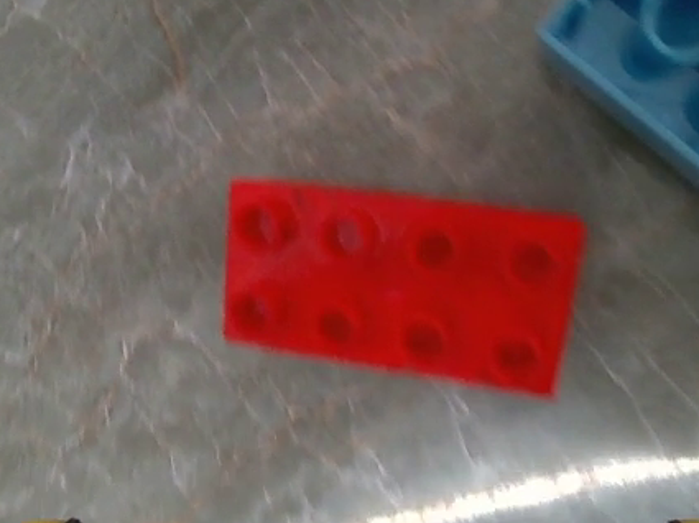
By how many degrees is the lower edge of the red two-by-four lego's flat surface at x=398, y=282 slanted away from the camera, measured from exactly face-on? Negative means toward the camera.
11
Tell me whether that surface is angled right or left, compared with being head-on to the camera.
Left
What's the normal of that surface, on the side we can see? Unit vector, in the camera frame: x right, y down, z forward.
[-0.28, 0.15, -0.95]
